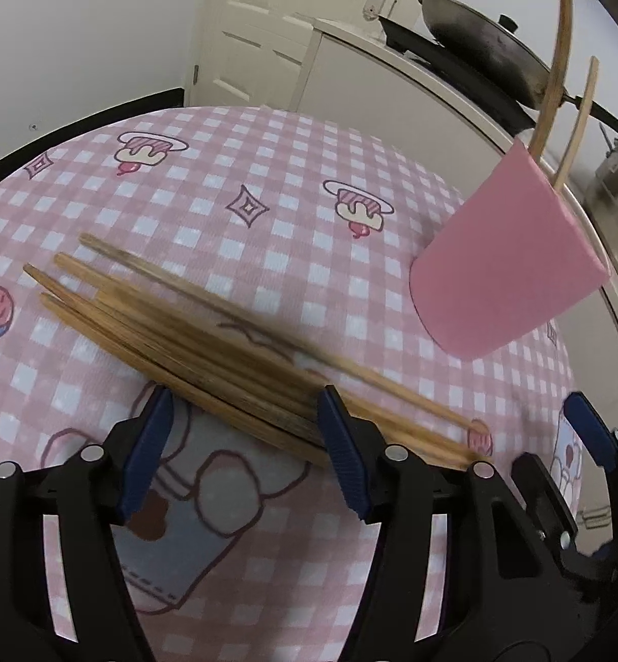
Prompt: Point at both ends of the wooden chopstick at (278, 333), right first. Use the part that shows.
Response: (475, 428) and (80, 235)

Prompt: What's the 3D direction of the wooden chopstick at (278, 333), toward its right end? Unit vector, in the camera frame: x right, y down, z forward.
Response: (0.88, 0.43, 0.18)

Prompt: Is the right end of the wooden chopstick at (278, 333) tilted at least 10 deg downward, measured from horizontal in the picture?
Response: yes

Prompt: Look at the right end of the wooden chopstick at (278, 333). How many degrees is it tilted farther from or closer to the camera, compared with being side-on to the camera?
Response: 10 deg farther

